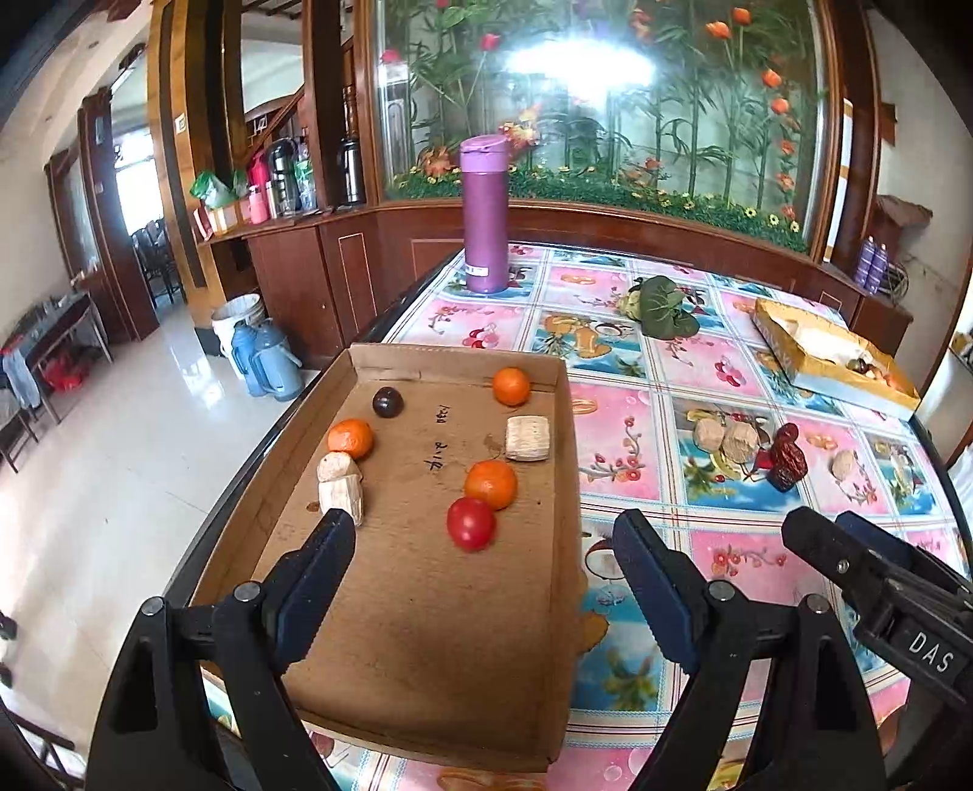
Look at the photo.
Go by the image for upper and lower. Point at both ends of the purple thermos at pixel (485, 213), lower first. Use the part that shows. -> (486, 293) and (484, 134)
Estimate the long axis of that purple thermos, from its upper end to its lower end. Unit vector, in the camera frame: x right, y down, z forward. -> (0.00, 0.78, 0.62)
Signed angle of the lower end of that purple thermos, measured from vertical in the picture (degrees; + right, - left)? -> 0
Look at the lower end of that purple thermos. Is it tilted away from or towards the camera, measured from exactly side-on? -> away from the camera
